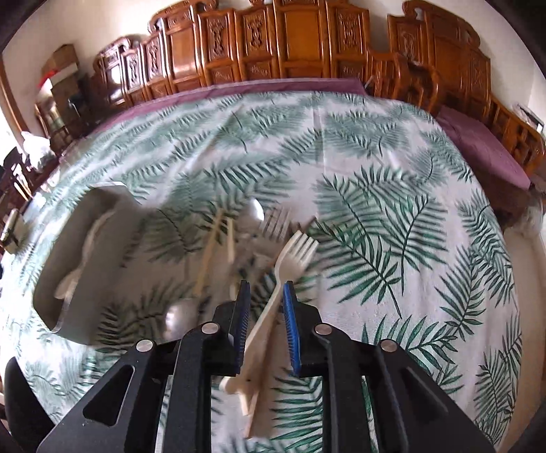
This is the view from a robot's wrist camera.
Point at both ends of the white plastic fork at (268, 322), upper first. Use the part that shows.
(300, 231) and (232, 409)
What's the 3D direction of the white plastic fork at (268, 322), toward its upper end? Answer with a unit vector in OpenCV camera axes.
(0.33, -0.80, 0.51)
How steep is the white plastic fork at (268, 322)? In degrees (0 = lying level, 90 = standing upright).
2°
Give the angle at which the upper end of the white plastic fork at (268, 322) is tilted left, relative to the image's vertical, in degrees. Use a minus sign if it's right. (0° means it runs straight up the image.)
-21
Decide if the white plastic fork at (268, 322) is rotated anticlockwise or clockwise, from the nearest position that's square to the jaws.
clockwise
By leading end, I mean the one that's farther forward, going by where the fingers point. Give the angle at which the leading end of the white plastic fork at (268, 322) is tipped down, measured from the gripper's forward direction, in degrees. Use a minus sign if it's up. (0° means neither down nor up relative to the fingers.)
-46
